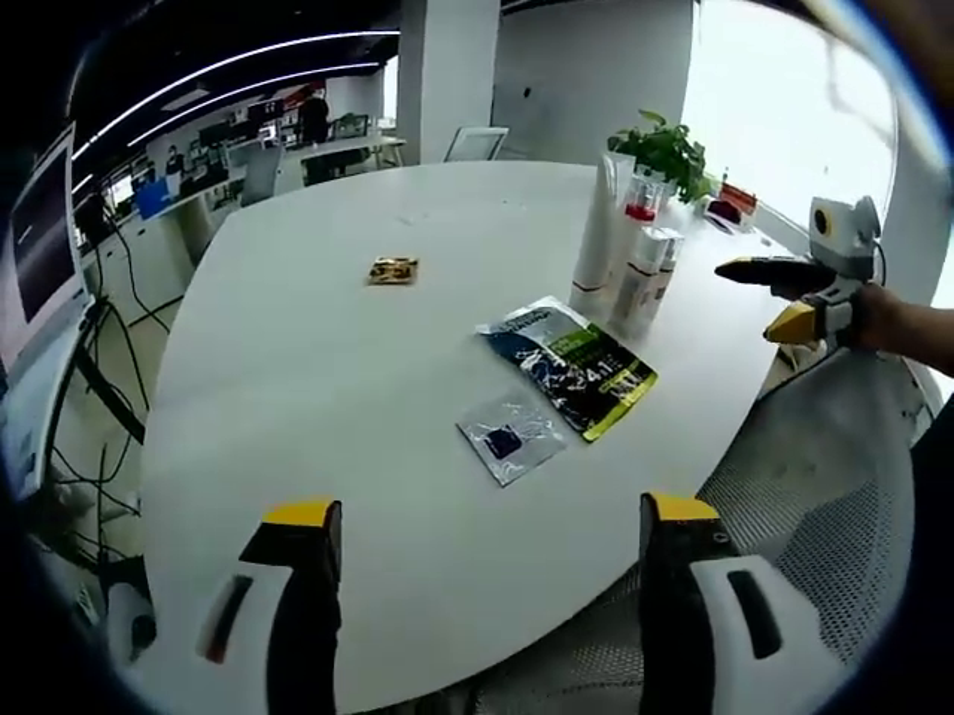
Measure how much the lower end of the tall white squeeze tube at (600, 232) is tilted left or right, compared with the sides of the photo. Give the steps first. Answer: Ends: lower (580, 312); upper (615, 152)
Result: left by 12 degrees
